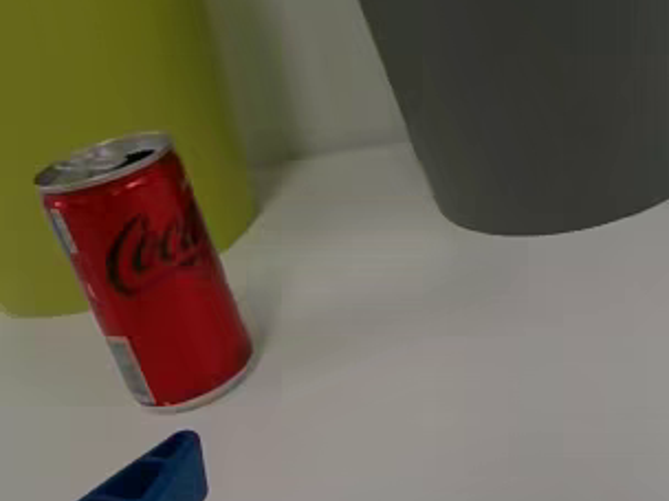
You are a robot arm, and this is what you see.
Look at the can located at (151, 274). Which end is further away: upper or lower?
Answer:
Lower.
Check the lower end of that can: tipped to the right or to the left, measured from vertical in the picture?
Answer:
Right.
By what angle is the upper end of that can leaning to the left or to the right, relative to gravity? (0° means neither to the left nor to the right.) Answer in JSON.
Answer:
{"direction": "right", "degrees": 2}
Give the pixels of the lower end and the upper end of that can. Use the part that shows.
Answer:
(201, 401) and (100, 143)
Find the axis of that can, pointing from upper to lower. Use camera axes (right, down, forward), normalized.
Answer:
(0.26, 0.88, 0.39)
